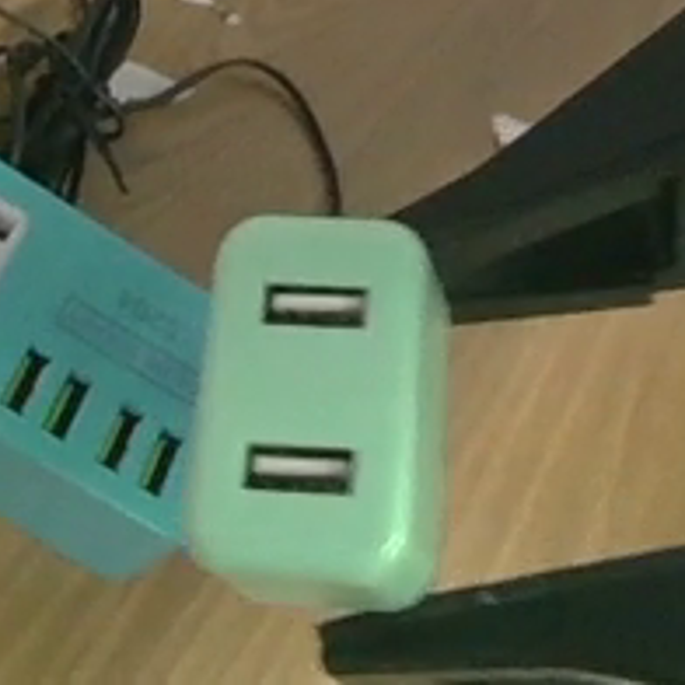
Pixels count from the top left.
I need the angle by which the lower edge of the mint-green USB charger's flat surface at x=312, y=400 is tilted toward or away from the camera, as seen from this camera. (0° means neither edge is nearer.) 10° toward the camera.
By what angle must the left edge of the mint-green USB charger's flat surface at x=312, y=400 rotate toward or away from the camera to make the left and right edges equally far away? Turn it 6° toward the camera.
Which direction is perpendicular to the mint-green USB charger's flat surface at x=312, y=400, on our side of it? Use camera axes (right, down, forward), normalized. x=-0.08, y=-0.22, z=-0.97
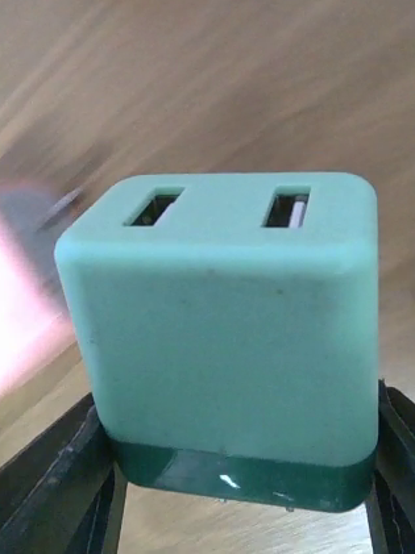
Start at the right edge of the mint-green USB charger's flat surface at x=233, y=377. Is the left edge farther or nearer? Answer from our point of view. Farther.
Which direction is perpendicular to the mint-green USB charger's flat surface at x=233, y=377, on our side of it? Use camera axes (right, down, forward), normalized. x=-0.23, y=0.52, z=-0.82
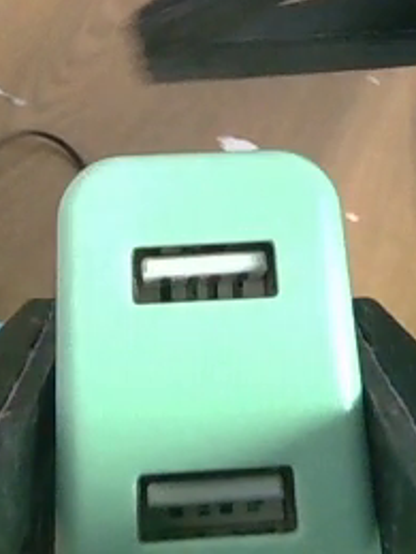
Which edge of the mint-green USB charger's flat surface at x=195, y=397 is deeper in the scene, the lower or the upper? The lower edge.
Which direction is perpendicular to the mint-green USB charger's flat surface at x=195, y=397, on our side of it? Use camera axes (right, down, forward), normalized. x=0.04, y=0.07, z=-1.00
